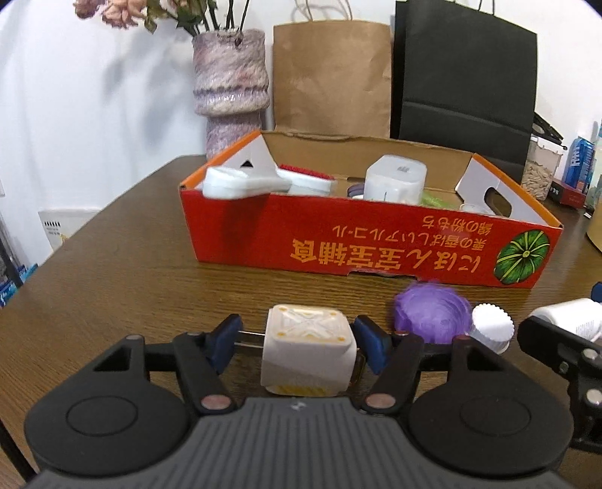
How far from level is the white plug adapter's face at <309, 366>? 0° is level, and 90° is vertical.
68°

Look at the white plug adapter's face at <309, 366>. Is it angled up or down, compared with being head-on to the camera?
Down

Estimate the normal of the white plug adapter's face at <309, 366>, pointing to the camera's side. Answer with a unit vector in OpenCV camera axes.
[-0.05, 0.20, -0.98]

